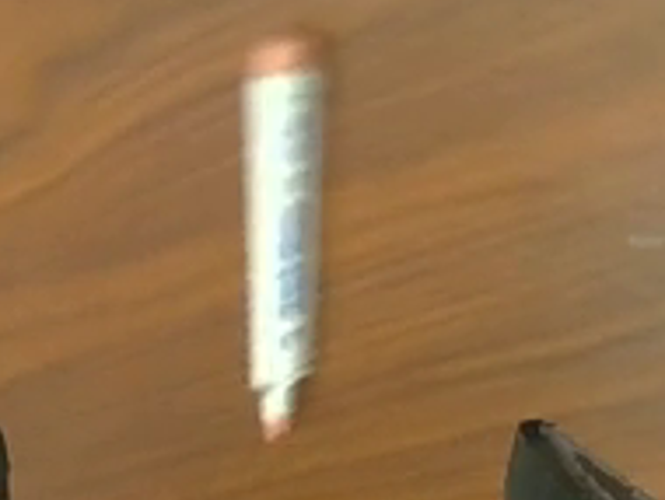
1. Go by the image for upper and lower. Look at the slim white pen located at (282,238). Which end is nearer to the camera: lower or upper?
Upper
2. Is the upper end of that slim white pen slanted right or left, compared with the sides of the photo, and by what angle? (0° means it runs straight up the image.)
Right by 1 degree
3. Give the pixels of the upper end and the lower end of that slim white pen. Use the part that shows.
(284,36) and (280,439)
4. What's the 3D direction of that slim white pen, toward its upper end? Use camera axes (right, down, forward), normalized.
(0.03, -0.87, -0.49)
